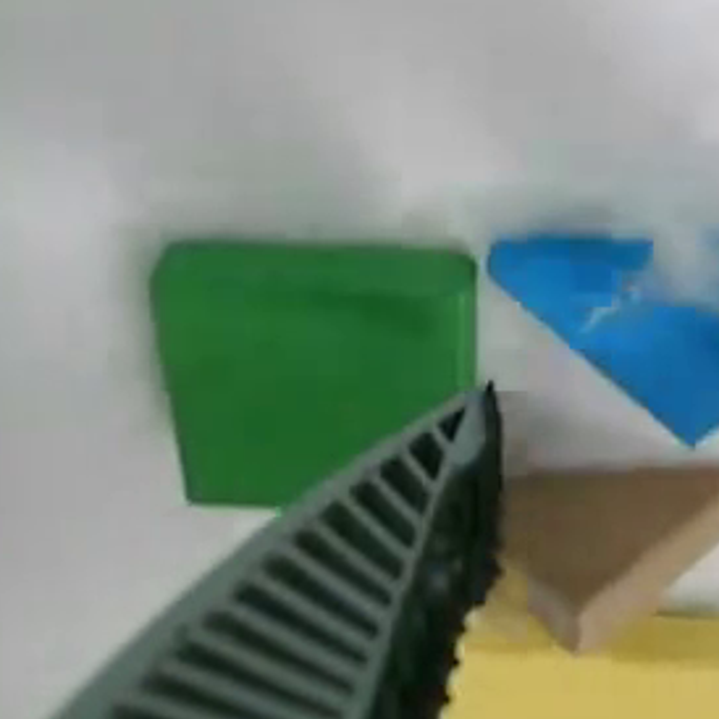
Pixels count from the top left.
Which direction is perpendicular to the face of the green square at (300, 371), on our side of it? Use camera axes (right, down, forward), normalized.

[-0.17, 0.61, -0.77]

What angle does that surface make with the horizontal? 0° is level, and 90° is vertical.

3°

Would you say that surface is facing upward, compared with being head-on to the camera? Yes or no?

No

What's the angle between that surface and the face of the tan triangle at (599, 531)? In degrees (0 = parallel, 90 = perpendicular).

83°

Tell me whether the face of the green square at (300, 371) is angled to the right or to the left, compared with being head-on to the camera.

To the left

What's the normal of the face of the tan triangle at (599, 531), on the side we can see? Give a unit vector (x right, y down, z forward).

[-0.20, -0.86, -0.48]

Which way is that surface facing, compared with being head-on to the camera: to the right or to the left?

To the left

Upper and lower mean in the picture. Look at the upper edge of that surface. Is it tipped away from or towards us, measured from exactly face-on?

Away from us

